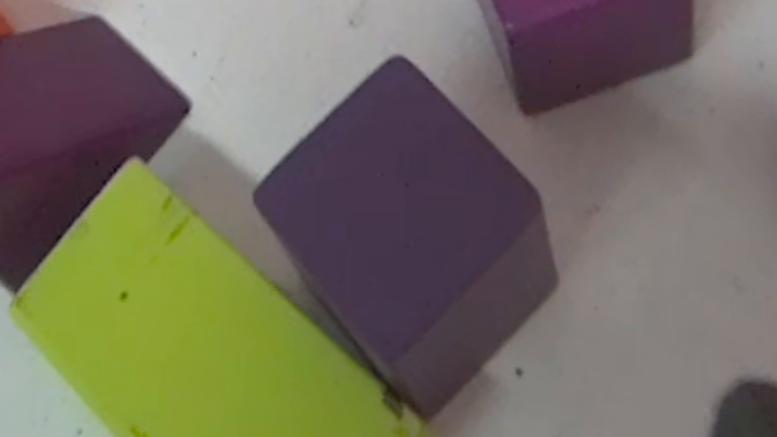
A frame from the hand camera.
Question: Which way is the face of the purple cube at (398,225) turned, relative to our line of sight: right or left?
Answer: Left

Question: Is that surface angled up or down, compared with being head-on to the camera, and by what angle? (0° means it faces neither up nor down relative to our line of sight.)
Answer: 16 degrees up

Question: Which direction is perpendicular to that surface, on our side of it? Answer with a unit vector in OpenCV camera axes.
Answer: x=-0.15, y=-0.28, z=-0.95

